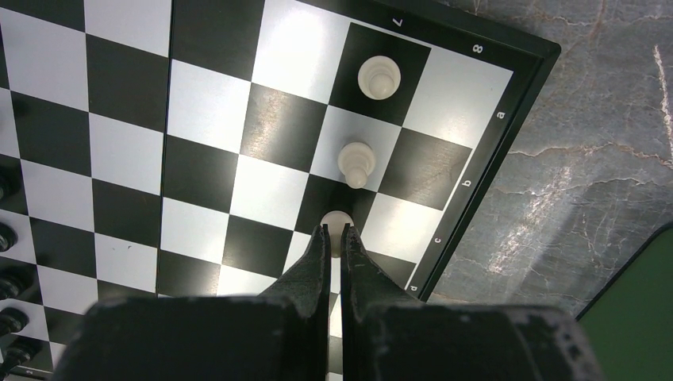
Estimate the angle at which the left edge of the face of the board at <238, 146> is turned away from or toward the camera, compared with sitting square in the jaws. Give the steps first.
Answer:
Normal (right, down, forward): [-0.05, 0.44, -0.90]
Line between the fingertips: [1.00, 0.00, -0.01]
Result: 3° away from the camera
